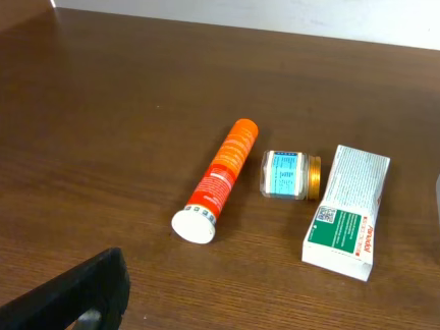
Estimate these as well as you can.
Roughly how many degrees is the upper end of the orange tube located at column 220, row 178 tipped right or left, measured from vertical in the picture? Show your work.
Ends: upper column 250, row 120; lower column 188, row 240
Result: 28° right
